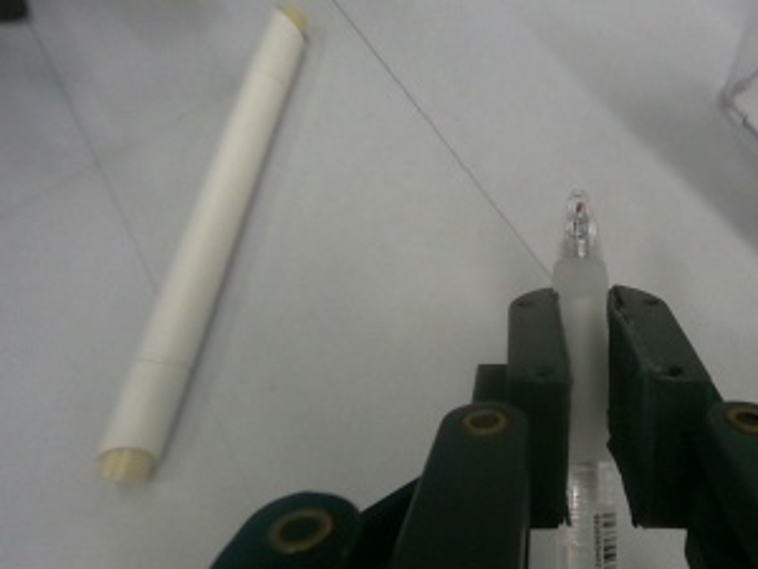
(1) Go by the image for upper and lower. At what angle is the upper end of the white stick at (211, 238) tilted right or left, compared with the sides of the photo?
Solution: right by 21 degrees
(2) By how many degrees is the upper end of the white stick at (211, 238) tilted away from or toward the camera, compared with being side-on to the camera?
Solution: away from the camera by 22 degrees
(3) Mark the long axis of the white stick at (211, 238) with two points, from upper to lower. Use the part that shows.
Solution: (297, 11) and (120, 481)
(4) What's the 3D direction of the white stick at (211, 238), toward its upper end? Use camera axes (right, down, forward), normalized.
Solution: [0.23, -0.92, 0.33]
